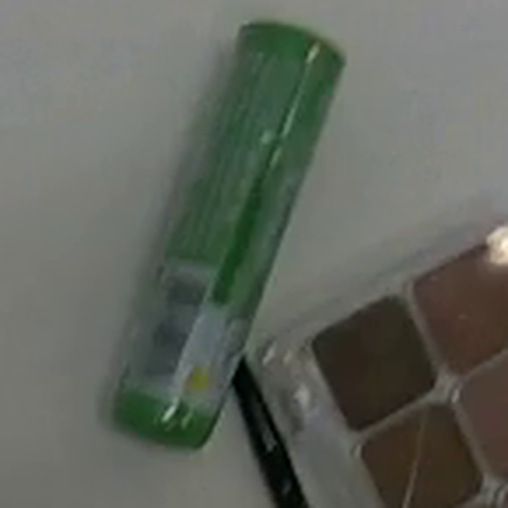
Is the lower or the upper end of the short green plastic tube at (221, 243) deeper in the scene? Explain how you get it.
Ends: lower (151, 440); upper (298, 26)
Axis, upper to lower (right, down, forward): (-0.32, 0.92, -0.24)
Result: Upper

